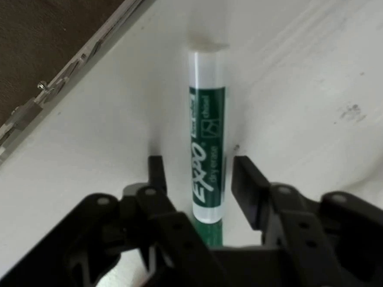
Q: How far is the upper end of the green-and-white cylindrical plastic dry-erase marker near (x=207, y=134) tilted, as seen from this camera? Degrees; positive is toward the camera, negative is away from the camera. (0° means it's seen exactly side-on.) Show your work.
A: Ends: upper (x=206, y=46); lower (x=209, y=223)
Axis, lower to upper (right, down, forward): (-0.03, -0.88, -0.47)
Result: 28
